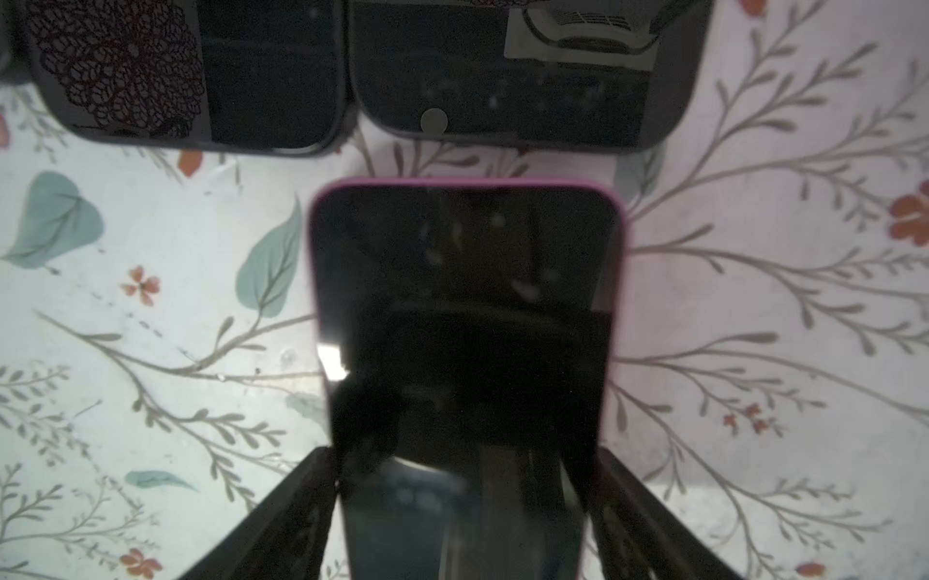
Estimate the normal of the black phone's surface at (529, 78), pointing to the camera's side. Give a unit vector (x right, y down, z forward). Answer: [-0.05, 0.31, -0.95]
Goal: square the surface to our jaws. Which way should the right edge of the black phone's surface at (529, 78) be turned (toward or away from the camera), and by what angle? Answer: Turn it 4 degrees away from the camera.
